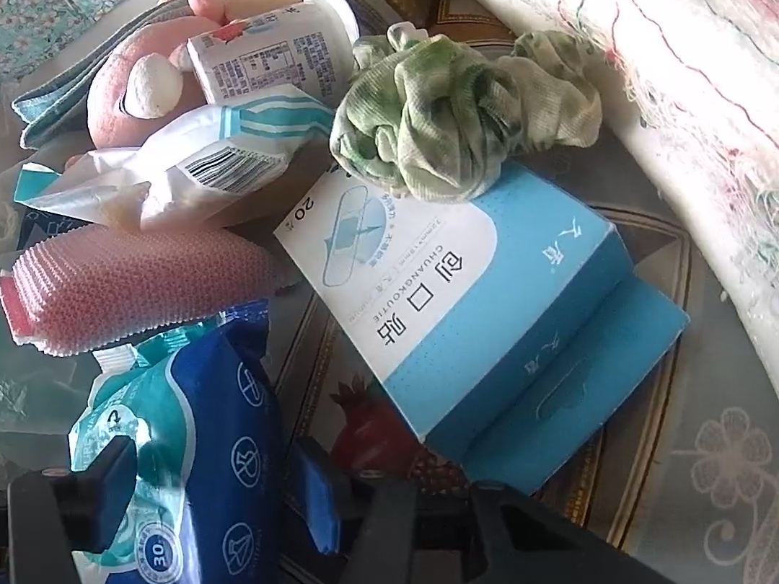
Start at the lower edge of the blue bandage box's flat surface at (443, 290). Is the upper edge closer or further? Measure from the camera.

further

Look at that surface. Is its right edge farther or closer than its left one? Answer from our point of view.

closer

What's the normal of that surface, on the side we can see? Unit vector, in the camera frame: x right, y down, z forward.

(-0.58, -0.41, -0.71)

